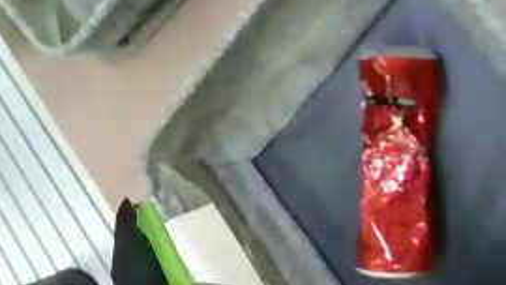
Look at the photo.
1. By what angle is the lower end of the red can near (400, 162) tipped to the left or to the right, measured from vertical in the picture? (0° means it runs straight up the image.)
left by 3 deg
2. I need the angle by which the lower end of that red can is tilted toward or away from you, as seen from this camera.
away by 3 deg
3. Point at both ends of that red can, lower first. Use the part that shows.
(390, 275) and (401, 49)
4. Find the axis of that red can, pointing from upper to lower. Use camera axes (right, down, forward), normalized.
(-0.03, 1.00, 0.02)
